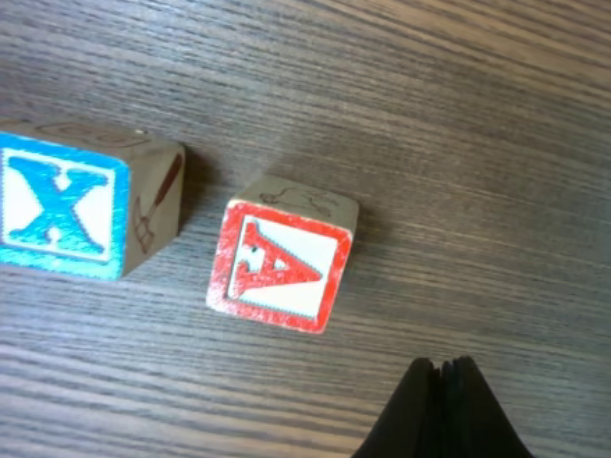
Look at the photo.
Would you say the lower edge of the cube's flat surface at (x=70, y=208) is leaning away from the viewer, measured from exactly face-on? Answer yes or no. yes
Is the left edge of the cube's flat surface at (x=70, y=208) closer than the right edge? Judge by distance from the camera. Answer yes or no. no
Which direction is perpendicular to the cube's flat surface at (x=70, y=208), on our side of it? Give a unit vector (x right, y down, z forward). (-0.15, 0.32, -0.94)
